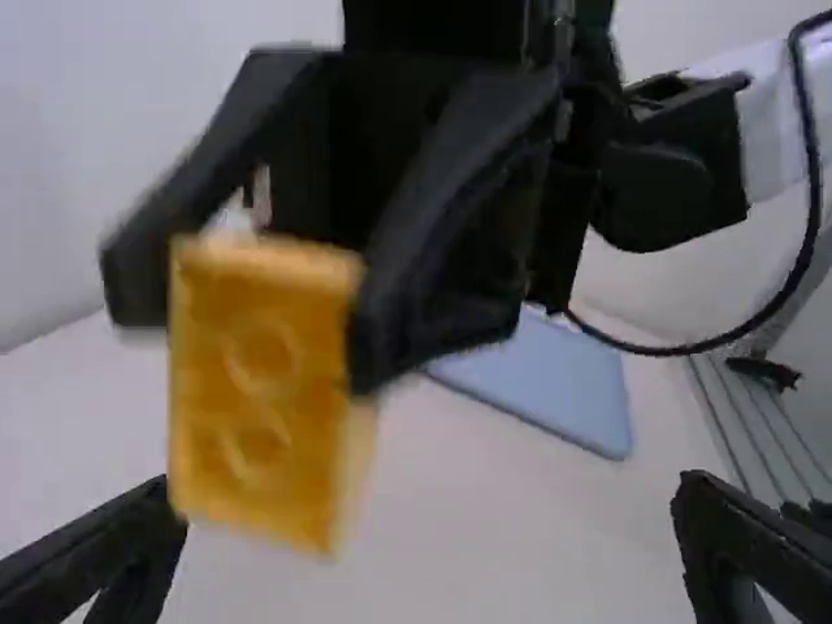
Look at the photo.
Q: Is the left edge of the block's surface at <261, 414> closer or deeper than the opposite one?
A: Deeper
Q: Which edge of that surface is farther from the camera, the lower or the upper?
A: The lower edge
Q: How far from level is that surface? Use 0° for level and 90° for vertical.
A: 76 deg
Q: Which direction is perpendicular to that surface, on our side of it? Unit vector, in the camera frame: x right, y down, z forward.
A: [-0.17, 0.17, -0.97]
